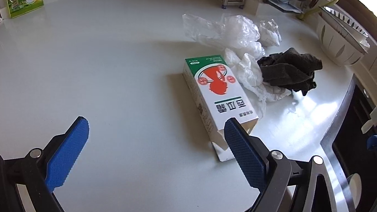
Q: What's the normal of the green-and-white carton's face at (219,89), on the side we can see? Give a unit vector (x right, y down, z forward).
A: (0.15, -0.55, -0.82)
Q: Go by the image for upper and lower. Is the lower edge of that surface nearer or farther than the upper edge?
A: Nearer
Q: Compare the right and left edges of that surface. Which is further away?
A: Right
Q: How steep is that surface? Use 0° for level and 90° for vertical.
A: 2 deg
